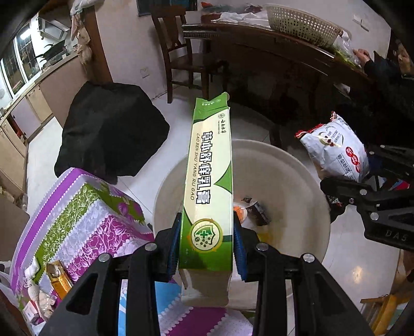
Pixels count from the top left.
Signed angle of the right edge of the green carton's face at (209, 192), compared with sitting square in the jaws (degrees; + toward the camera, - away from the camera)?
9
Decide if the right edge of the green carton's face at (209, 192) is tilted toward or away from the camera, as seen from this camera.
Toward
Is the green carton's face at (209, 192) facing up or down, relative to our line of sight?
Up
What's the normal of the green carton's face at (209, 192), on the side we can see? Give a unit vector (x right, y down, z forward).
x=-0.15, y=-0.48, z=-0.86
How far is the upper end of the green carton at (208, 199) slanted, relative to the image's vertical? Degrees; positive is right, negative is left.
2
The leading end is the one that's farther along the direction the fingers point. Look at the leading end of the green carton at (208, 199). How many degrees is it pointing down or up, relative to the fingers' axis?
49 deg up
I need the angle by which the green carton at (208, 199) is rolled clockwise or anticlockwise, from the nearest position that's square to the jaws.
2 deg clockwise
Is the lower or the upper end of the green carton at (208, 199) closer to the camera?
Lower
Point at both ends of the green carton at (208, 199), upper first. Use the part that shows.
(211, 92) and (205, 305)
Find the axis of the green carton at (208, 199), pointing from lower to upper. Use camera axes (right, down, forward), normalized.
x=0.03, y=-0.88, z=0.47
